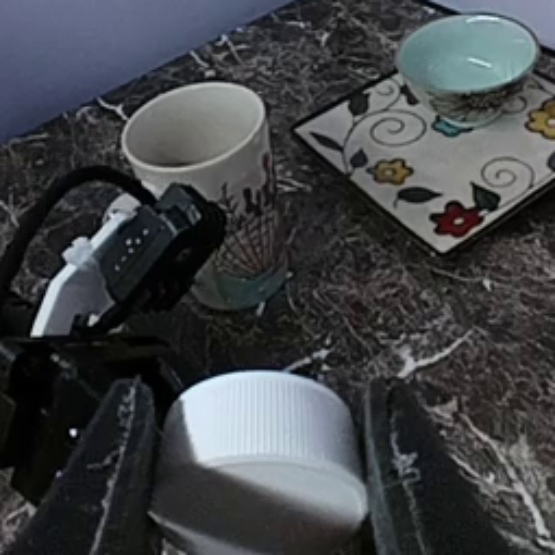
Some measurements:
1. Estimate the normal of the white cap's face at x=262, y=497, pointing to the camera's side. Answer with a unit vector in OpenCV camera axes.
[0.02, 0.51, -0.86]
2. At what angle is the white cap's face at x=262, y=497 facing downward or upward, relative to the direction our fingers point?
up by 13°
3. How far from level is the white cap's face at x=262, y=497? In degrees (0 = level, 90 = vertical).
74°
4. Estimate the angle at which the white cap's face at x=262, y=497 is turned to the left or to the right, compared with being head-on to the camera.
0°
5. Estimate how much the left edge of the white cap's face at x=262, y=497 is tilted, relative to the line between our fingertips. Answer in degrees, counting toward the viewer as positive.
0
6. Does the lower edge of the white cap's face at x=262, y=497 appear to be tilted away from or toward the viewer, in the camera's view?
away
